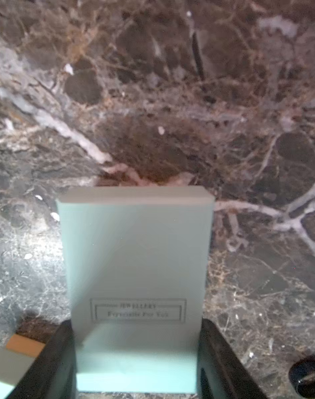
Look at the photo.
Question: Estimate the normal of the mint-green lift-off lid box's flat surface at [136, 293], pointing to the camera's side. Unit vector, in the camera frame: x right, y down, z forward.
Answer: (0.10, 0.25, -0.96)

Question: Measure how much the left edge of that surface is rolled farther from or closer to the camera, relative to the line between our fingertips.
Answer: 0°

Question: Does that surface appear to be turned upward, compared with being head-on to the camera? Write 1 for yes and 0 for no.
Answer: 0

